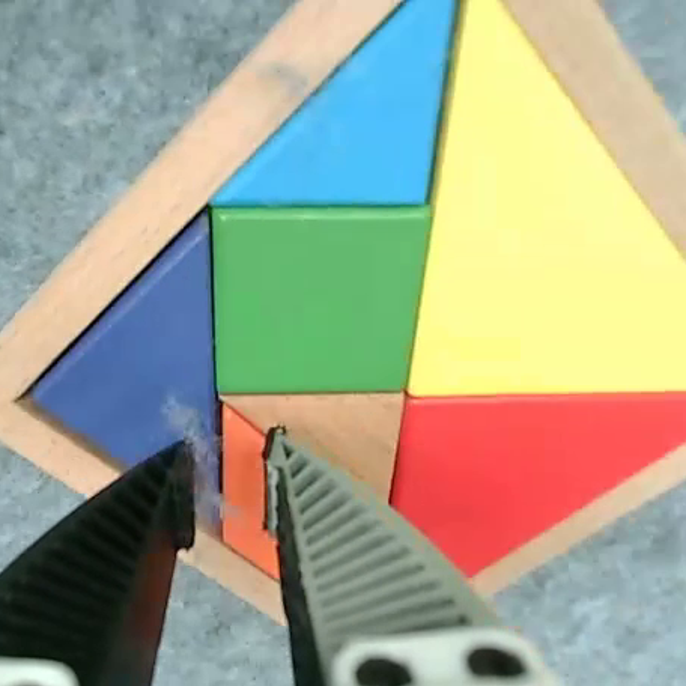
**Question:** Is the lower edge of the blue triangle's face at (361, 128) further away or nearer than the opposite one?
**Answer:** further away

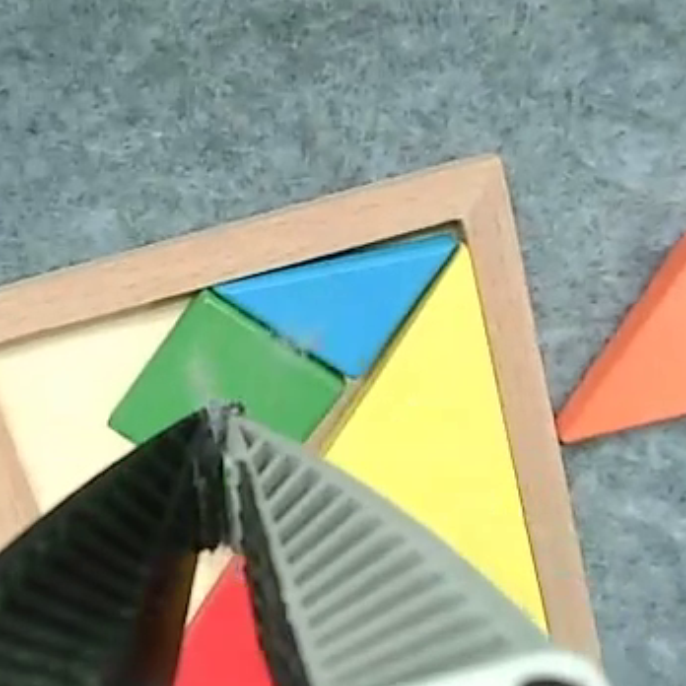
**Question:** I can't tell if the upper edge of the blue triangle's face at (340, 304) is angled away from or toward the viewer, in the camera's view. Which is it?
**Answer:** toward

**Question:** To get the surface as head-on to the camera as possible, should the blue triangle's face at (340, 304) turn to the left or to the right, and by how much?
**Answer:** turn it 5° left

